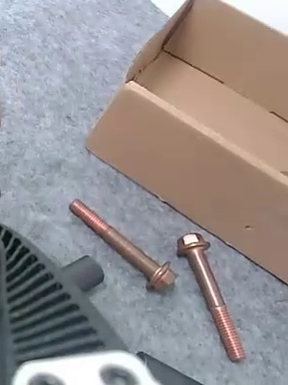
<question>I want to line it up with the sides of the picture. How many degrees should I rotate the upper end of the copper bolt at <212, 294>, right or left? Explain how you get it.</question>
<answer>Ends: upper <187, 234>; lower <238, 361>
Result: Turn it 22 degrees right</answer>
